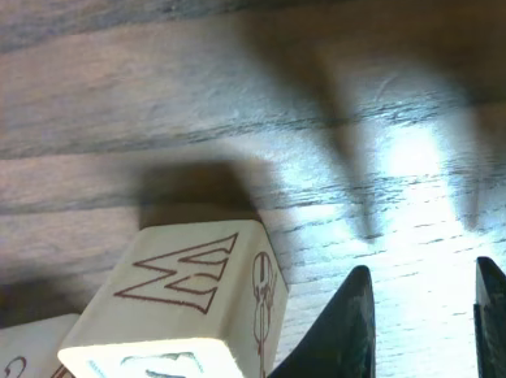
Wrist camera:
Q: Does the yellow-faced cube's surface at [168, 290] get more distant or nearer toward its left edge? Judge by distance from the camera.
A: More distant
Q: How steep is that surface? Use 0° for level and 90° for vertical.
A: 82°
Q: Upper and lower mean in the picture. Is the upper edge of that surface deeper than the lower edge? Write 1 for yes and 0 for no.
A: 1
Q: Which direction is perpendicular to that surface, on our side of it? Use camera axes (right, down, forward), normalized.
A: x=-0.32, y=-0.68, z=-0.66
